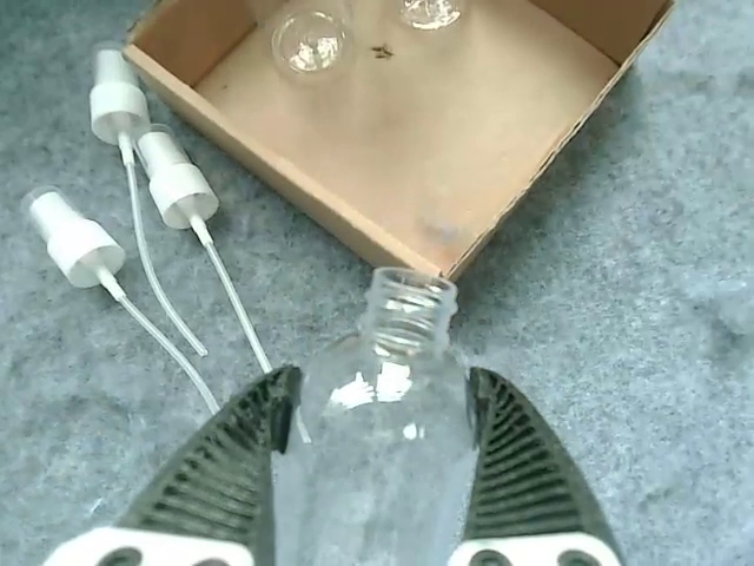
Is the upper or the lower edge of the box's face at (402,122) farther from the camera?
Upper
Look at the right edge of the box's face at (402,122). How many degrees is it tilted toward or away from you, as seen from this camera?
0 degrees
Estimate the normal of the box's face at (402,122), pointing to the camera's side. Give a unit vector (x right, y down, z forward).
(-0.04, -0.26, -0.96)
